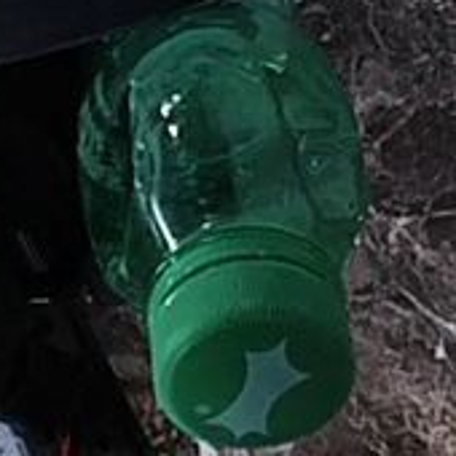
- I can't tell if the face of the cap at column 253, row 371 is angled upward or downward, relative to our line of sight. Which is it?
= downward
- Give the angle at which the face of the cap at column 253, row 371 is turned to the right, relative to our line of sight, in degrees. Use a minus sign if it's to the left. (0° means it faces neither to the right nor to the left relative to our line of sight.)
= 6
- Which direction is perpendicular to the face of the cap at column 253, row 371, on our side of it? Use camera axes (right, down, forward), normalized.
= x=0.06, y=0.42, z=-0.91
